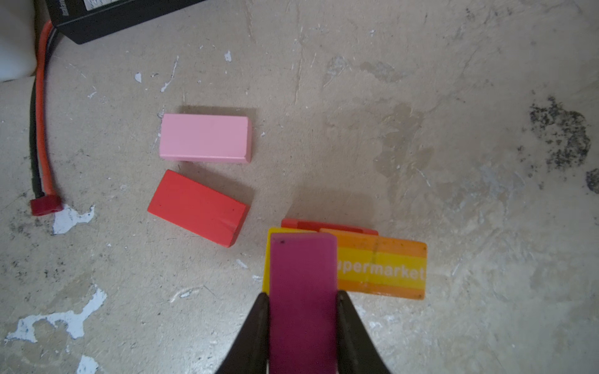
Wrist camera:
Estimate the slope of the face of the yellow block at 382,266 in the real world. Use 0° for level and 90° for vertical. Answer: 1 degree.
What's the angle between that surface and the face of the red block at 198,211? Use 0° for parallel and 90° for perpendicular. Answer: 1 degree.
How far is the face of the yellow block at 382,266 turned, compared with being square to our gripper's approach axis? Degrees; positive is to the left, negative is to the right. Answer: -1
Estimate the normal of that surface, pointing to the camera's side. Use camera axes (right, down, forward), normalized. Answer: x=0.03, y=-0.09, z=-1.00
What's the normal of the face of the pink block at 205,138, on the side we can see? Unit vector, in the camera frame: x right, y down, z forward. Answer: x=0.03, y=-0.08, z=-1.00
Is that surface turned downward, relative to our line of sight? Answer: Nope.
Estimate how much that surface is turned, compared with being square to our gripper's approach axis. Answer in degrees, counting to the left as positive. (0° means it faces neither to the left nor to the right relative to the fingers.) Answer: -1
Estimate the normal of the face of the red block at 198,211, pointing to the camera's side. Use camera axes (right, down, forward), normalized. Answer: x=0.04, y=-0.10, z=-0.99
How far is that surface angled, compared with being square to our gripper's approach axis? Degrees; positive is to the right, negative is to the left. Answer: 2
